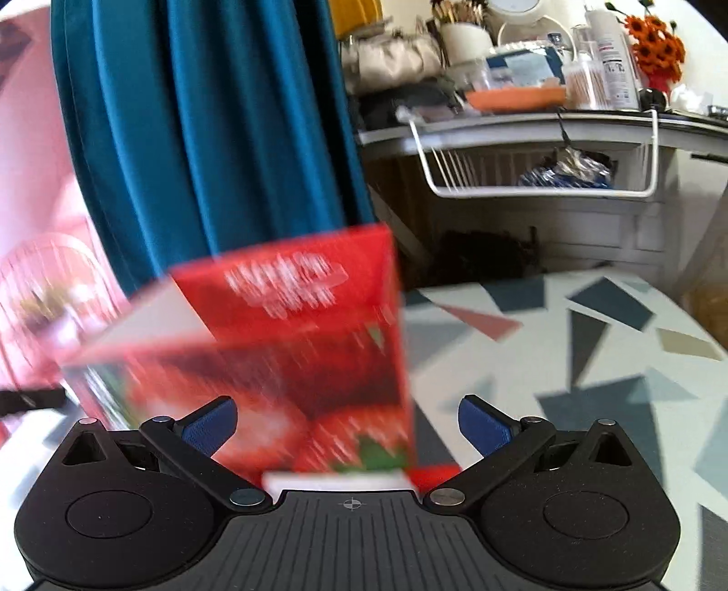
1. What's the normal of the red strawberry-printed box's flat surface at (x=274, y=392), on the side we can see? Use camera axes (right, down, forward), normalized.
[-0.08, 0.37, -0.92]
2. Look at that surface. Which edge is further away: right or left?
left
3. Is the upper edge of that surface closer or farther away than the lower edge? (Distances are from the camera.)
closer
